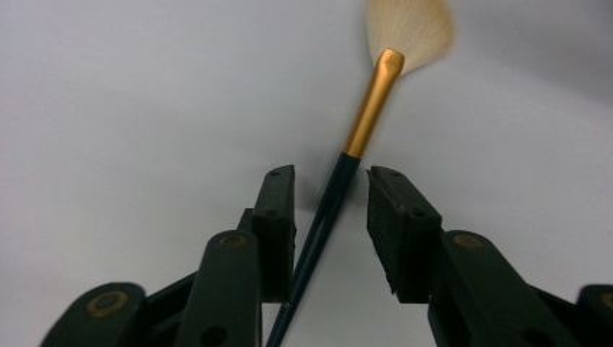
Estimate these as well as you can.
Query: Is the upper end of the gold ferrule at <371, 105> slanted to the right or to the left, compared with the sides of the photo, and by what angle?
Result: To the right by 22°.
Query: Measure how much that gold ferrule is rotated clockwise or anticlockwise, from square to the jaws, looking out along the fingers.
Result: Clockwise by 20°.
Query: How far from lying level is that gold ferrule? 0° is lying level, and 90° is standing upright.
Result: 1°.
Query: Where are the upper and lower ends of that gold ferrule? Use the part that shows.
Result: <394, 51> and <351, 155>
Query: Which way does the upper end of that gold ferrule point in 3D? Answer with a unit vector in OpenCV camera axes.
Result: (0.34, -0.90, -0.27)
